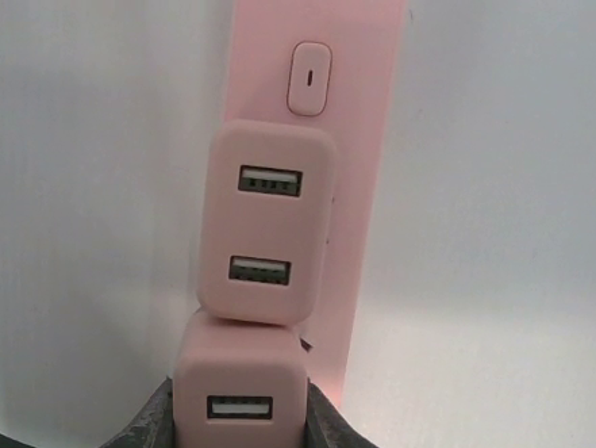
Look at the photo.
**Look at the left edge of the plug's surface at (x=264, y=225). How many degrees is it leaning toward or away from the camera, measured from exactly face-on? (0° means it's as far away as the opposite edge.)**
7 degrees toward the camera

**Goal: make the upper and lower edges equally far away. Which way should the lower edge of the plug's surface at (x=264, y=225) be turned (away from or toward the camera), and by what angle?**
turn it 2 degrees toward the camera

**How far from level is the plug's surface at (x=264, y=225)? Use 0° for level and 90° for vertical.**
7 degrees

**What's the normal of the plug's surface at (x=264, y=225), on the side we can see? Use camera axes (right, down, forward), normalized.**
(0.17, 0.03, -0.98)

